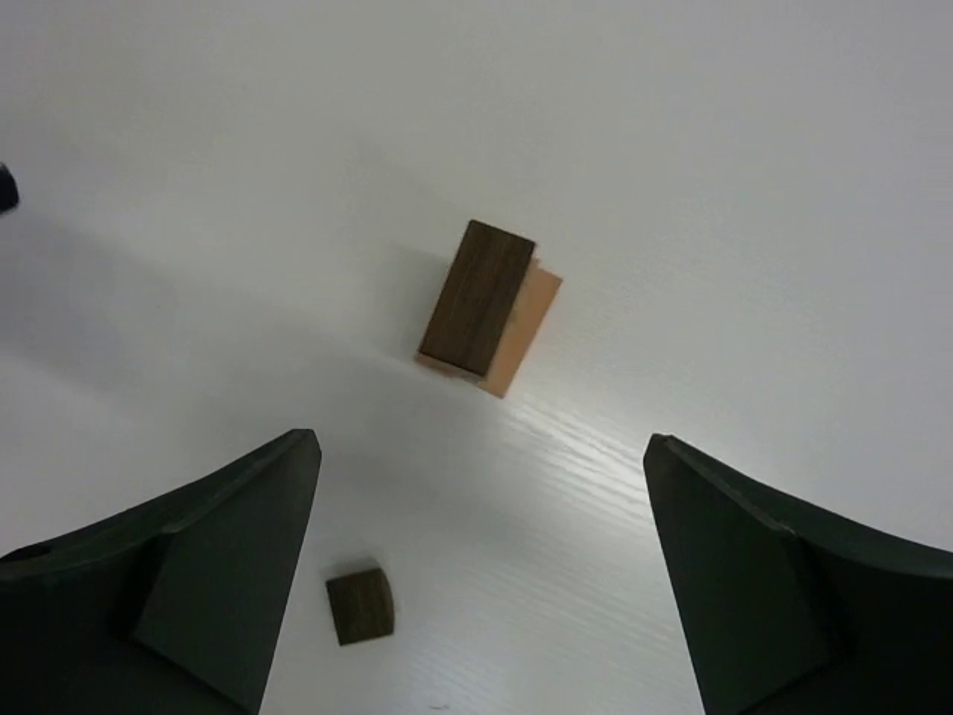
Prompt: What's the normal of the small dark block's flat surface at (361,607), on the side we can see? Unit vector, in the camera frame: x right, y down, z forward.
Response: [0.05, -0.15, -0.99]

